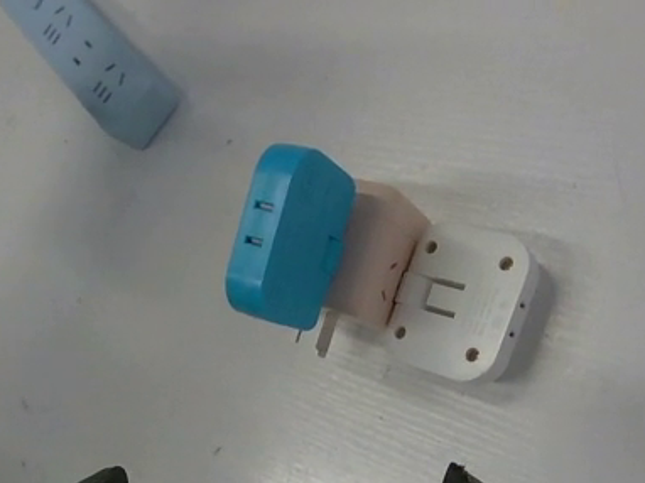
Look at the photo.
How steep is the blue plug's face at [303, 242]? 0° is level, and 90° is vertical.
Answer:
89°.
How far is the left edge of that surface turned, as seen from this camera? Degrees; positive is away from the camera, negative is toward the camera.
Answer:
-56
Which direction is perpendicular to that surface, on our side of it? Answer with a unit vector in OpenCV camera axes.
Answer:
[0.83, 0.19, -0.53]
